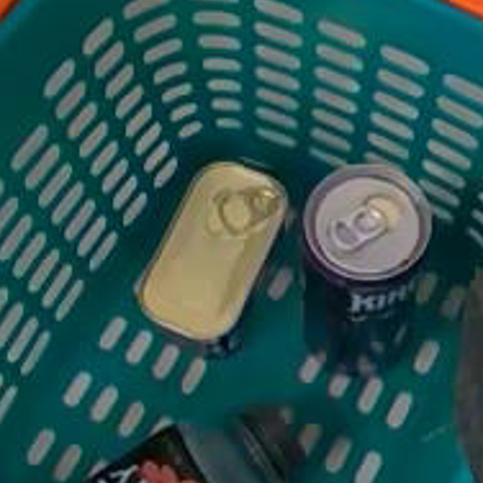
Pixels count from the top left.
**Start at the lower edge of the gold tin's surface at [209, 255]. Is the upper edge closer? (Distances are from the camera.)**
no

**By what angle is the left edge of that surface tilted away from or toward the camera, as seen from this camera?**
6 deg away from the camera

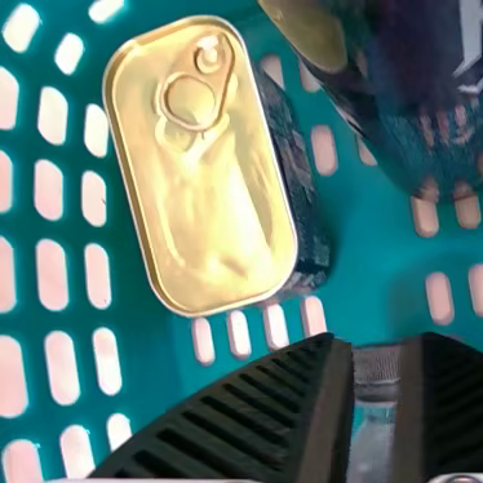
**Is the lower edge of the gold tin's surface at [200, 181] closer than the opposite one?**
yes

